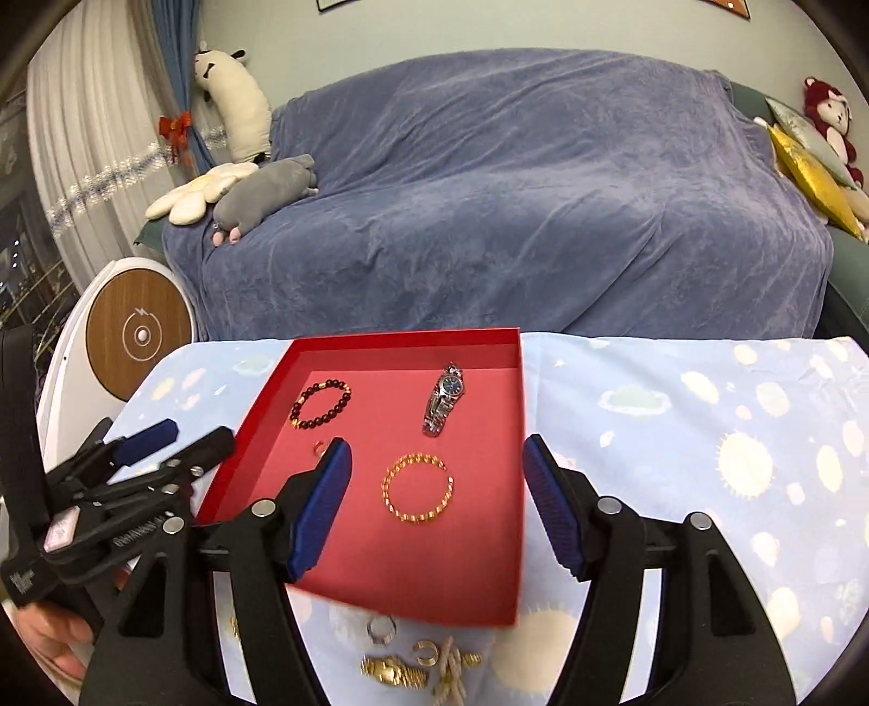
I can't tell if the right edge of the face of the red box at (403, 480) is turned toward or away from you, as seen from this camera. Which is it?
toward me
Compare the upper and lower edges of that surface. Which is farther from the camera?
the upper edge
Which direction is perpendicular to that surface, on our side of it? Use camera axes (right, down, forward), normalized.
x=-0.17, y=-0.73, z=-0.66
